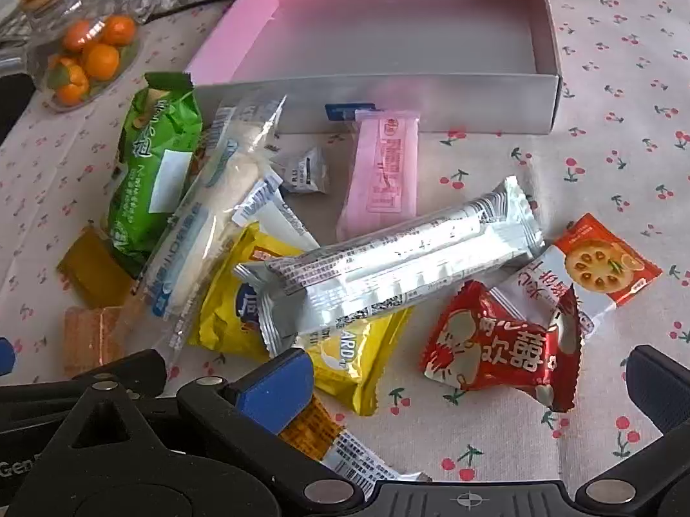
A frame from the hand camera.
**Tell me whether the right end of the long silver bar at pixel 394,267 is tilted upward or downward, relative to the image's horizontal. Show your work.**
Ends: right 536,215; left 253,319
Result: Up.

